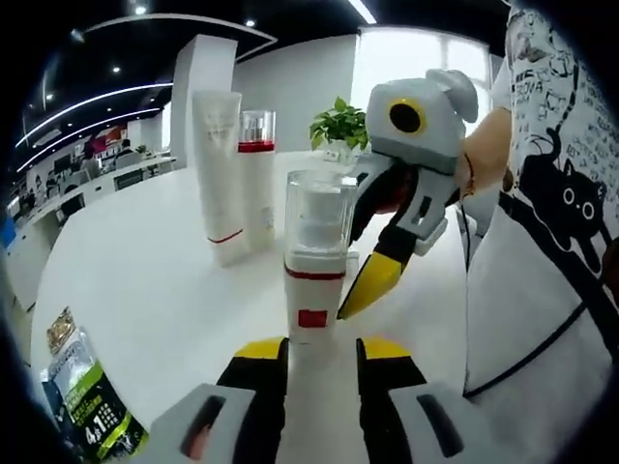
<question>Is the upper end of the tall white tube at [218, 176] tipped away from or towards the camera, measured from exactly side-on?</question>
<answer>towards the camera</answer>
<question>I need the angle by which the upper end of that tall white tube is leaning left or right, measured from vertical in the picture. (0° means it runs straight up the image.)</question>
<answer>4° left</answer>
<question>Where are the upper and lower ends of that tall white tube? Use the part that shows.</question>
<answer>[218, 89] and [230, 264]</answer>
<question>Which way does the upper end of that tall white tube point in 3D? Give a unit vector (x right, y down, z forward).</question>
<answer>(0.03, -0.90, -0.43)</answer>
